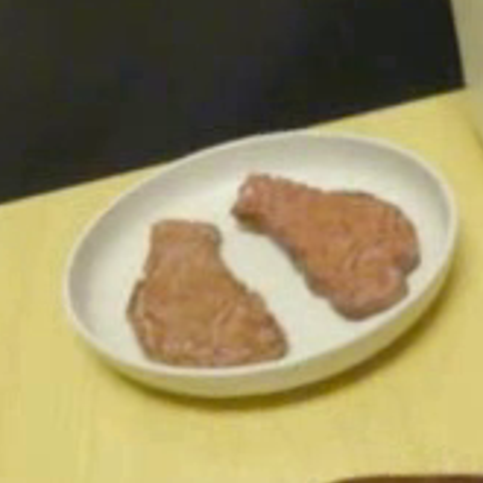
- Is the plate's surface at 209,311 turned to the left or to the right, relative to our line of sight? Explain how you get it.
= Normal (right, down, forward): (-0.27, -0.74, -0.62)
Result: to the left
